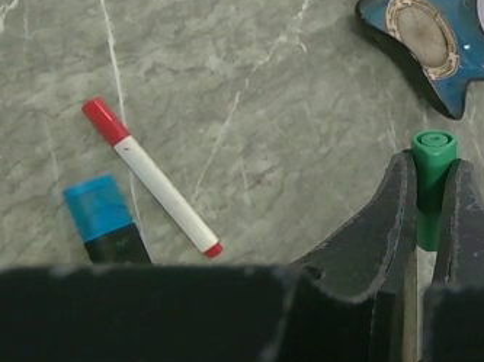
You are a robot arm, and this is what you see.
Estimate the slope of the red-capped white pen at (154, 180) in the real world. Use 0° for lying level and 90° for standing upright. 1 degree
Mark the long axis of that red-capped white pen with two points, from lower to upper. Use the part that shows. (217, 254) and (88, 101)
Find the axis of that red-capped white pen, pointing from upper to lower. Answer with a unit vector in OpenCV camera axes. x=0.61, y=0.79, z=0.07
